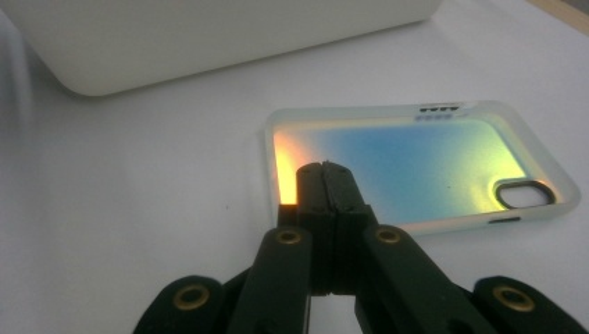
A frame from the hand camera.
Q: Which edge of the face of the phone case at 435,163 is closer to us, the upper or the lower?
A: the lower edge
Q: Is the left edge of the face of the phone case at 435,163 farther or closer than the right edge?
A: closer
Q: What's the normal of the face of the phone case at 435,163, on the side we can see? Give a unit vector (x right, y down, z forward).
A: (0.08, -0.55, -0.83)
